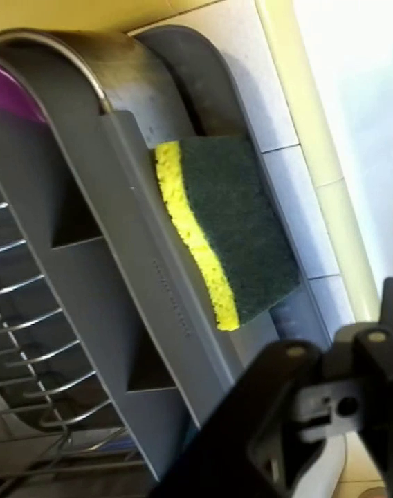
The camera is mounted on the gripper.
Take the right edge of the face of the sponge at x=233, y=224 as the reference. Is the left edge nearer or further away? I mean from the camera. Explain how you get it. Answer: Normal (right, down, forward): [0.69, -0.12, -0.71]
Result: nearer
